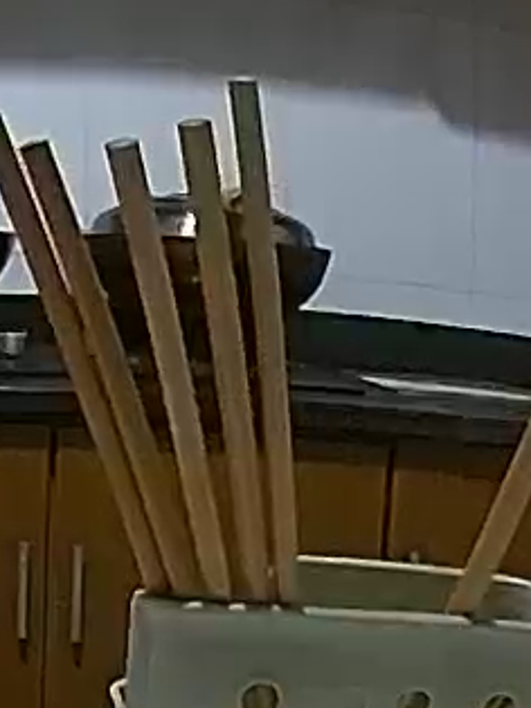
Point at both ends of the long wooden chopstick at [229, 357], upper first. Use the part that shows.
[196, 118] and [254, 600]
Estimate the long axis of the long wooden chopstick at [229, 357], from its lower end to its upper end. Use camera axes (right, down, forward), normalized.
(-0.08, -0.94, -0.34)
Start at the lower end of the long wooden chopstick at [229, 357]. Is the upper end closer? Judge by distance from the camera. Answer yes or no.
Yes
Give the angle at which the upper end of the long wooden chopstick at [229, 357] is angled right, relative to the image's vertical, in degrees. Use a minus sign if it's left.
-7
